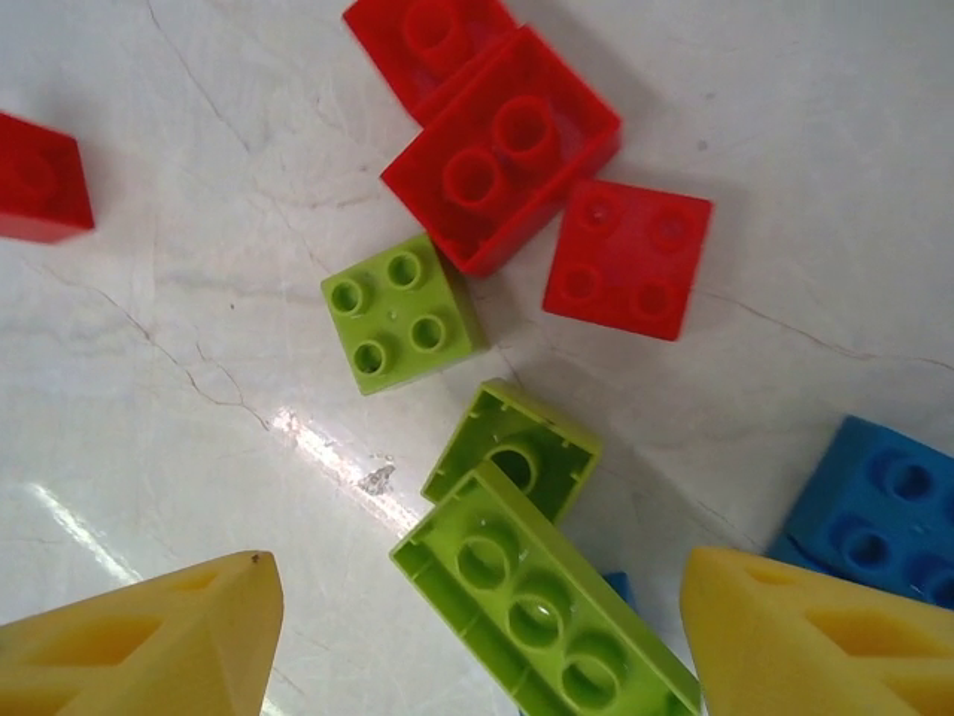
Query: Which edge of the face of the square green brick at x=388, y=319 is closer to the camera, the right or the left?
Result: the right edge
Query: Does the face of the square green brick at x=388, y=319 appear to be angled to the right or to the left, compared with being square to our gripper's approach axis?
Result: to the left
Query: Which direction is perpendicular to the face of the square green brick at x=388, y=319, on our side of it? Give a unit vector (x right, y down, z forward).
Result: [-0.22, 0.04, -0.97]
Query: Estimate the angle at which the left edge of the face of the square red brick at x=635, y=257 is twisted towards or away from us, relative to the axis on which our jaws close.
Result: 14° away from us
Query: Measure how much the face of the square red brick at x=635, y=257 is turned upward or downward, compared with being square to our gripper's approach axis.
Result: 23° upward
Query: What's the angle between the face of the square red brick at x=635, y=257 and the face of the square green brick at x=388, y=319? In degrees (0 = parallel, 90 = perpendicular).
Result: 2°
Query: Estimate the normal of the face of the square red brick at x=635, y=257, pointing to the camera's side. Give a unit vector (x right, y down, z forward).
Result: [-0.25, 0.05, -0.97]
